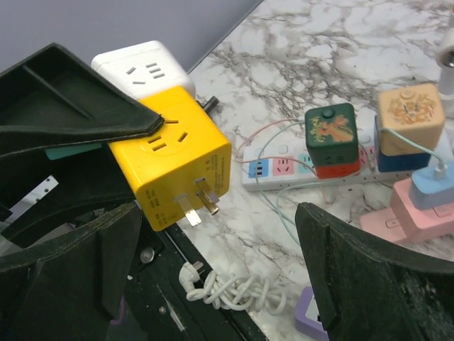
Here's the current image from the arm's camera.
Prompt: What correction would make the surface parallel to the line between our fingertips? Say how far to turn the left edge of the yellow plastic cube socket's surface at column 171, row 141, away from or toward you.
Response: turn it away from me by 3°

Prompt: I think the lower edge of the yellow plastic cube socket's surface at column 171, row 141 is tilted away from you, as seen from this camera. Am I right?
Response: no

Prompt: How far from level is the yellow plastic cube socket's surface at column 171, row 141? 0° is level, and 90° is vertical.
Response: 26°

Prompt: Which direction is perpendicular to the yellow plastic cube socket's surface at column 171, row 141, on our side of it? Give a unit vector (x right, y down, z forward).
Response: x=0.04, y=-0.55, z=-0.84

